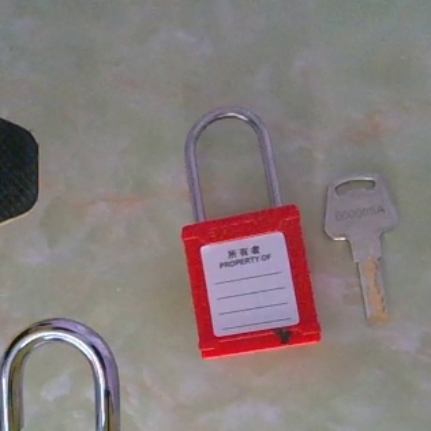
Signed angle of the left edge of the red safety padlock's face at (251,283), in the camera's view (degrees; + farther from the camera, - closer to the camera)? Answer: 2
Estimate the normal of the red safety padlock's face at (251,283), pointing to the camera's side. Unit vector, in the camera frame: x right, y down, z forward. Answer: x=-0.10, y=-0.24, z=-0.96
